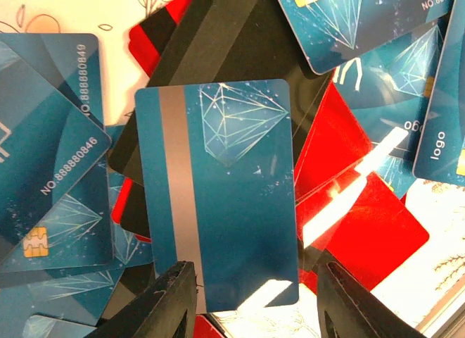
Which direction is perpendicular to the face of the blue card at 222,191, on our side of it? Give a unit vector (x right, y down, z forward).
(0.04, 0.13, -0.99)
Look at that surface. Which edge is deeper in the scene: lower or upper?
lower
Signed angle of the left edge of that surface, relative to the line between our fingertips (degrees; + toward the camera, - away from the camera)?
7
